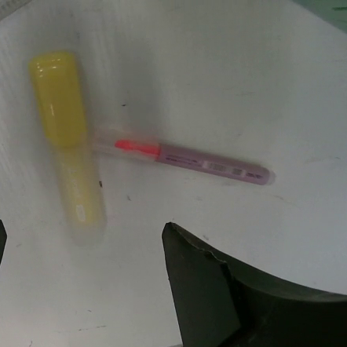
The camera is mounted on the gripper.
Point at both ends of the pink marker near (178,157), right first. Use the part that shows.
(272,178) and (94,138)

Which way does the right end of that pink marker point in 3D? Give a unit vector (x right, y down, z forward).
(0.90, 0.20, 0.39)

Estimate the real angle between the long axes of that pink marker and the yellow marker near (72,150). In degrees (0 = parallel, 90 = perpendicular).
68 deg.

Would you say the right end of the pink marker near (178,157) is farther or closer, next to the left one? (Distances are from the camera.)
Farther.

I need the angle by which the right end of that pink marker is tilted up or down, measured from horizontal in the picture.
12 deg down.

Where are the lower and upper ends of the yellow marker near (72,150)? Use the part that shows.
(91,241) and (51,52)

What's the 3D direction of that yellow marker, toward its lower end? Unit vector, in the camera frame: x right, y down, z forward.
(-0.01, 0.82, 0.57)

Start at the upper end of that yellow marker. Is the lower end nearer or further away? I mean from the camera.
Further away.

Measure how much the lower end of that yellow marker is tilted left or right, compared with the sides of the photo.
12 deg right.

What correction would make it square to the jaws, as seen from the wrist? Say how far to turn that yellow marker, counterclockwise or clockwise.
Turn it 9 deg clockwise.

